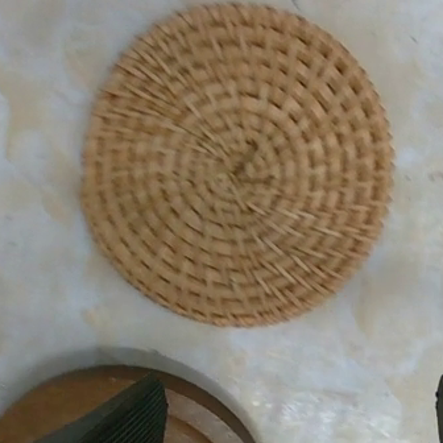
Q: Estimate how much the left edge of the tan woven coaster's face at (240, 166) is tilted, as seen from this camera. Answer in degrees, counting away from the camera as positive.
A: 5
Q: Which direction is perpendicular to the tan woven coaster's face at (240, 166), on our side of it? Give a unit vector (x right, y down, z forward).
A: [-0.12, 0.09, -0.99]
